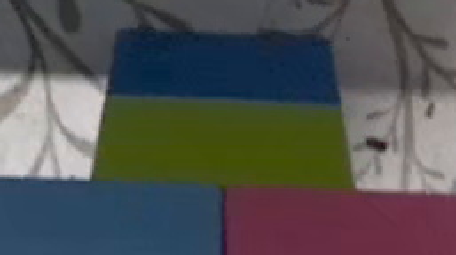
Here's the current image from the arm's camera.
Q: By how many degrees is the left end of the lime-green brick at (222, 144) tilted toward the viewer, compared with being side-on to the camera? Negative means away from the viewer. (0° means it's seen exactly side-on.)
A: -5
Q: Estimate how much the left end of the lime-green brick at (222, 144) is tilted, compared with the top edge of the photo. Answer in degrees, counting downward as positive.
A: -2
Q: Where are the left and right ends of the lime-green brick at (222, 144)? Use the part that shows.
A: (94, 139) and (351, 149)
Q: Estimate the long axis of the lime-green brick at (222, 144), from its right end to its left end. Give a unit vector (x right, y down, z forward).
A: [-1.00, -0.04, 0.08]
